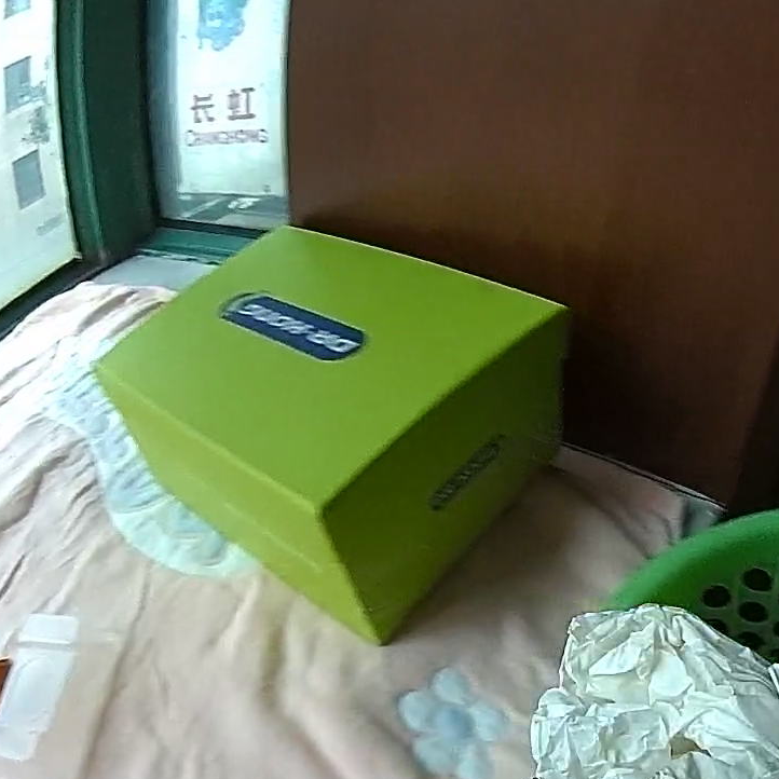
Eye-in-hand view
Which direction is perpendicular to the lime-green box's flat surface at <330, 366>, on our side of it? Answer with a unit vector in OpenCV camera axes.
[-0.19, -0.77, -0.61]
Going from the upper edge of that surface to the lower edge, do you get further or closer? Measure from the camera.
Closer.
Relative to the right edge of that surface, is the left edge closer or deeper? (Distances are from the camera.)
Deeper.
